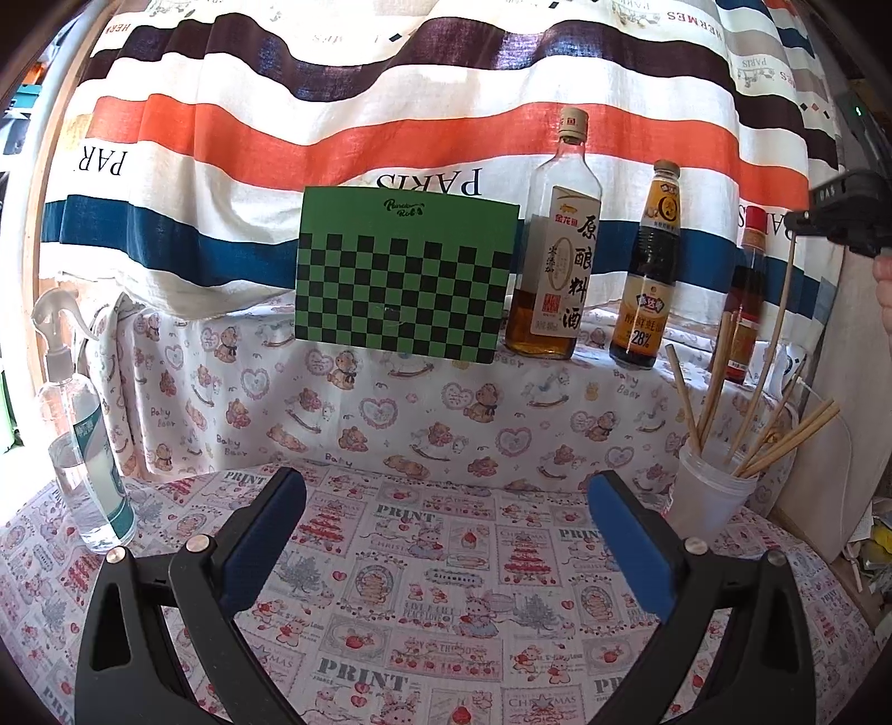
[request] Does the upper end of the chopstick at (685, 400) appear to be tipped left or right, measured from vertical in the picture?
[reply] Left
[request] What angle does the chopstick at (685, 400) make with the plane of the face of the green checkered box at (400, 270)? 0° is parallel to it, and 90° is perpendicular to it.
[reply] 10°
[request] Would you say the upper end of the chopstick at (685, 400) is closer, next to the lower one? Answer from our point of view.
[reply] Yep
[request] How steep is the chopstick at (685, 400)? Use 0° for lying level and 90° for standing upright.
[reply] 52°
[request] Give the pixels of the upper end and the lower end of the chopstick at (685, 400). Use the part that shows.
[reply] (668, 344) and (697, 456)
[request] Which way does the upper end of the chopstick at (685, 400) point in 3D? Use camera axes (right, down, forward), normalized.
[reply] [-0.49, -0.86, -0.13]
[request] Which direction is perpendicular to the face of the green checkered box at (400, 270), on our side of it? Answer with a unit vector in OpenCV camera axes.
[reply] [-0.02, 0.35, -0.94]
